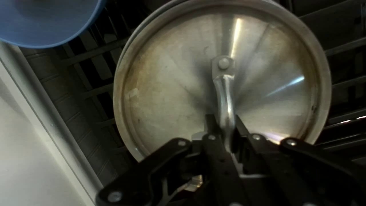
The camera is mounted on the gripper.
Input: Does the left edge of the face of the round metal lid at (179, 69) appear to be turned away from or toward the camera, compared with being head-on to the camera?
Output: Away.
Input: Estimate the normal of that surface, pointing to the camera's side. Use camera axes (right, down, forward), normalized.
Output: [-0.15, 0.23, -0.96]
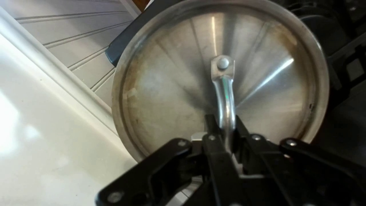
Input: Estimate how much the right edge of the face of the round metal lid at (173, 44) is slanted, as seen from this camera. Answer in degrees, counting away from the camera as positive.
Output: -5
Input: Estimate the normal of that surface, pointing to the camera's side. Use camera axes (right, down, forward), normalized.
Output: [-0.04, 0.37, -0.93]
